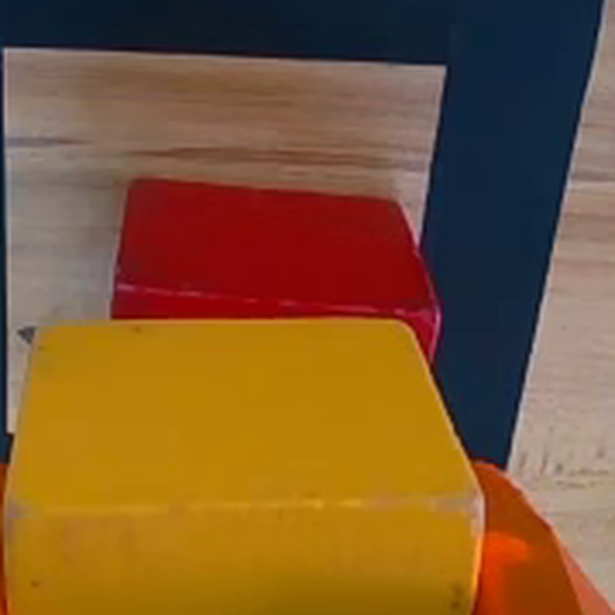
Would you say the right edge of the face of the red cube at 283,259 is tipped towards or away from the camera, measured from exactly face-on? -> Away from the camera.
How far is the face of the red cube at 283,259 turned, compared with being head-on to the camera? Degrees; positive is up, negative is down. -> 69
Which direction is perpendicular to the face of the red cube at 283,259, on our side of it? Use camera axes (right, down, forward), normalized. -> (0.11, -0.91, -0.39)
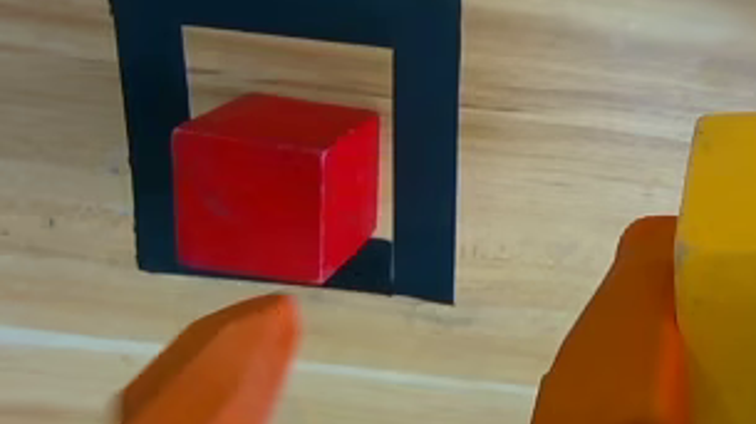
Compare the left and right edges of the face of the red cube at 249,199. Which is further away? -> The left edge.
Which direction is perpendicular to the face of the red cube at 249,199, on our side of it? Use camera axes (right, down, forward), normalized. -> (-0.36, 0.39, -0.85)
